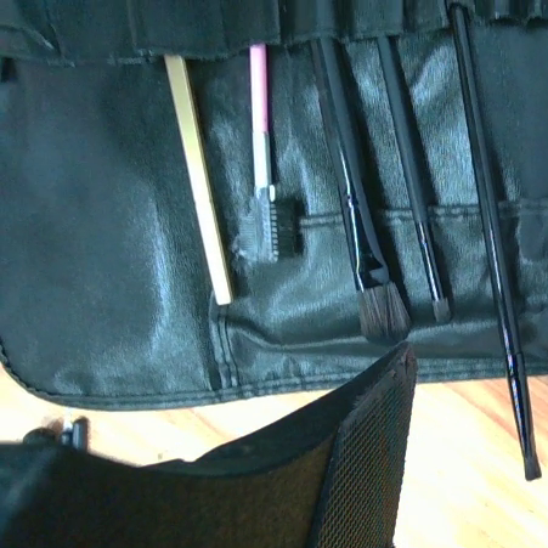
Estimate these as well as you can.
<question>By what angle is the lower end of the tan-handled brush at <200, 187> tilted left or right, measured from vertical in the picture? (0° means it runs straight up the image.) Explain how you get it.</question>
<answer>Ends: lower <224, 304>; upper <174, 56>
Result: Right by 11°</answer>
